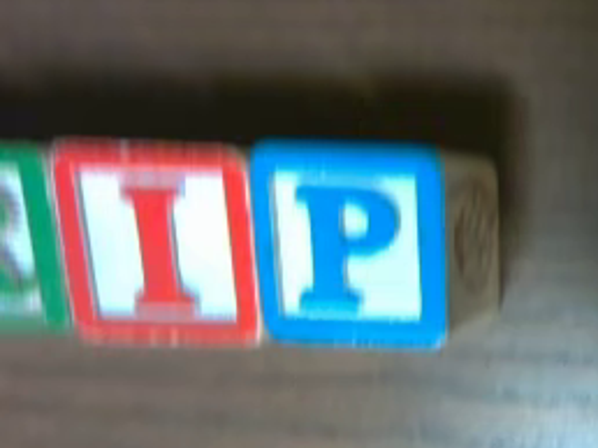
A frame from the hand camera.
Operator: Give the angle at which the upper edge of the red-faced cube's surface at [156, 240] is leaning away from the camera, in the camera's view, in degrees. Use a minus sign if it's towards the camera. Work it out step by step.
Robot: Normal (right, down, forward): (-0.47, 0.06, -0.88)
Result: -7
